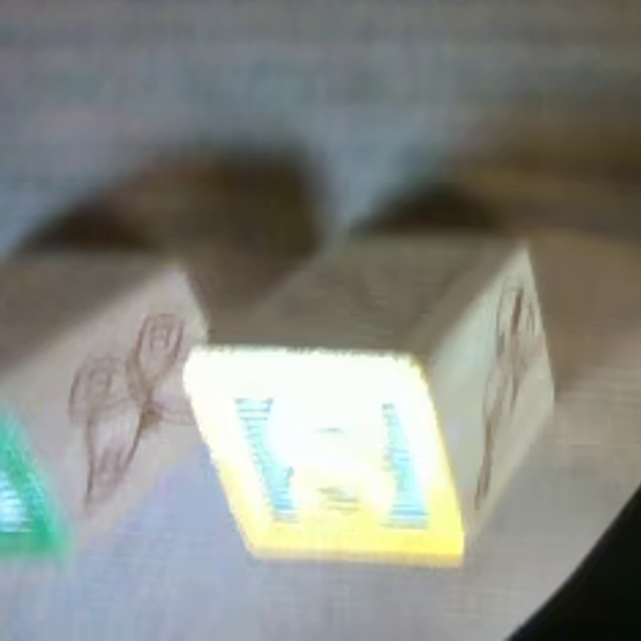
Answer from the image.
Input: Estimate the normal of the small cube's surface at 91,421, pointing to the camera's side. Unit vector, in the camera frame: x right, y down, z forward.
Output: [0.80, 0.06, -0.60]
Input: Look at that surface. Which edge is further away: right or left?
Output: Right.
